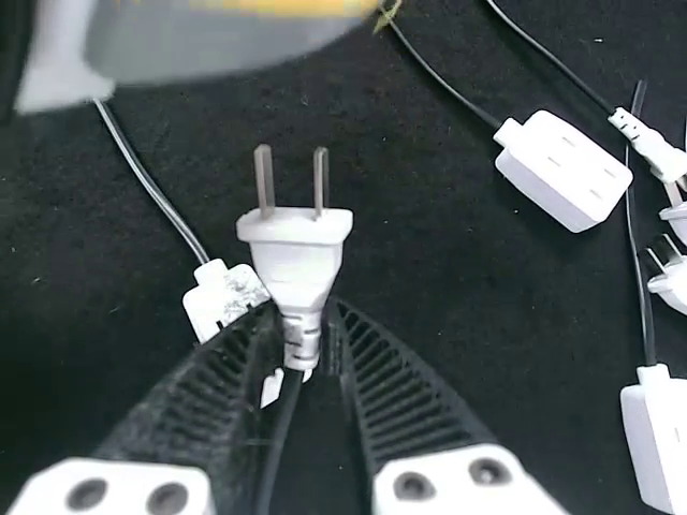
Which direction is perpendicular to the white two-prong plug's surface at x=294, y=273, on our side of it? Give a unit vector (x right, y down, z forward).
(-0.08, 0.44, -0.89)
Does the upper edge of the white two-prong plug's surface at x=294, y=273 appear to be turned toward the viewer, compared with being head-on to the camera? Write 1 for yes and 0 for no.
1
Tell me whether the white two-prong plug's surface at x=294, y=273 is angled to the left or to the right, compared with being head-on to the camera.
Left
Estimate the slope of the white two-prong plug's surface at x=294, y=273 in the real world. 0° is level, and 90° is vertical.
37°
